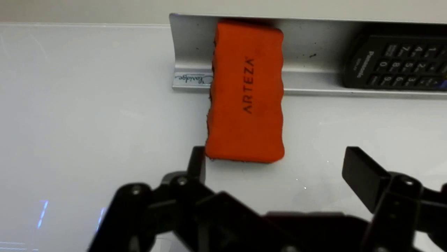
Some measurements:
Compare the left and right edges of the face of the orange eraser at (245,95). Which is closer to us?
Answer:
left
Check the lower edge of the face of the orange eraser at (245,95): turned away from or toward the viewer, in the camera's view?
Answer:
toward
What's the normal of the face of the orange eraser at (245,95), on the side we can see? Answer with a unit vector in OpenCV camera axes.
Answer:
x=0.11, y=-0.28, z=-0.95
